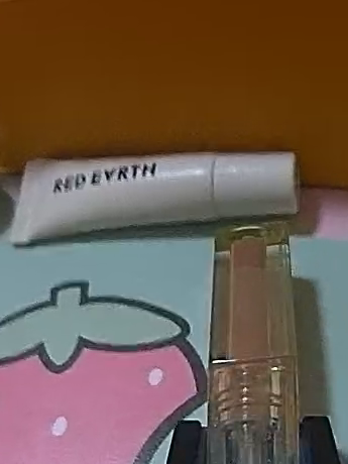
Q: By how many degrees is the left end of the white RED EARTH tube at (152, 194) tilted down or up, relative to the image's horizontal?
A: down by 3 degrees
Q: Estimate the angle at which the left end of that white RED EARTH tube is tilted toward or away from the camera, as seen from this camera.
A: away from the camera by 20 degrees
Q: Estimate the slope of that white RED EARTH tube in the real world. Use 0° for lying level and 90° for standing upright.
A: 4 degrees
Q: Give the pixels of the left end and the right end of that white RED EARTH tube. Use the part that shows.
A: (7, 203) and (298, 188)
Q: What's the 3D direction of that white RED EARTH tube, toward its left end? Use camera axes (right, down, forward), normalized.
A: x=-0.95, y=0.03, z=0.30
